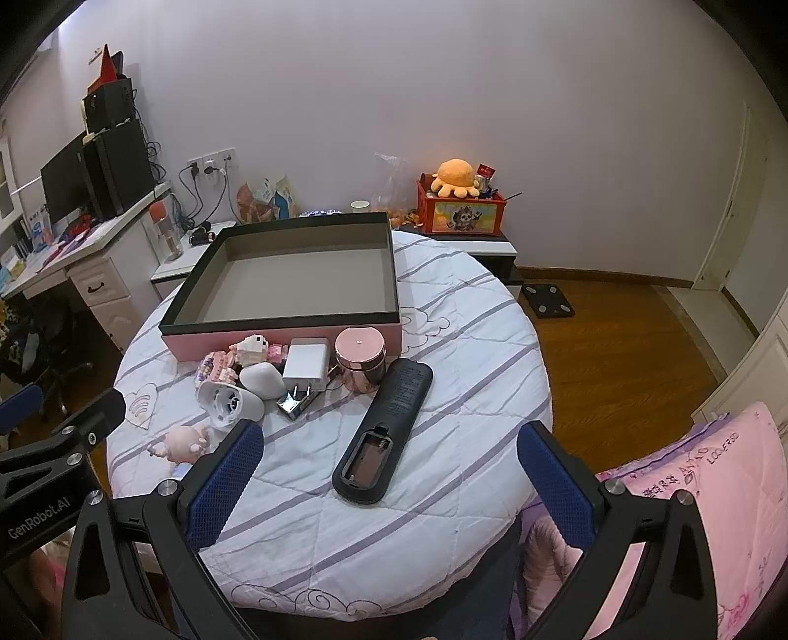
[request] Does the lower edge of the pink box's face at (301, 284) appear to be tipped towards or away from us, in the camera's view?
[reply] Towards.
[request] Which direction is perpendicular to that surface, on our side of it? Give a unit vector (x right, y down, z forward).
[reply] x=0.01, y=-0.71, z=-0.70
